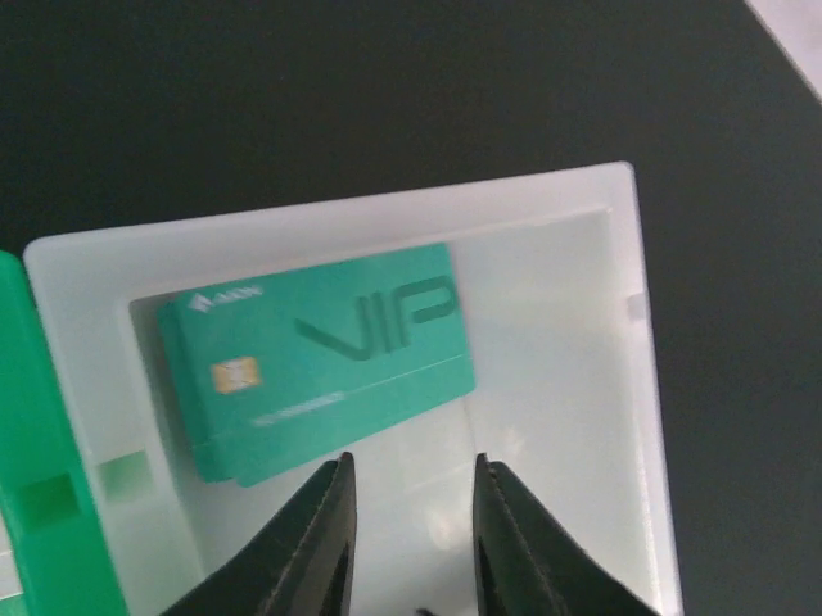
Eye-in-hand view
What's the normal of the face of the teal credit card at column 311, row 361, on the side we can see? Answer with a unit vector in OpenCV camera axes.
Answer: x=0.46, y=0.06, z=-0.89
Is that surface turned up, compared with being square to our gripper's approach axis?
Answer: yes
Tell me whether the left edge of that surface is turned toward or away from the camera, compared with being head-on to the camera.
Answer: toward
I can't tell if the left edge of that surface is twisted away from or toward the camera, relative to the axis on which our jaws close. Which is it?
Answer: toward
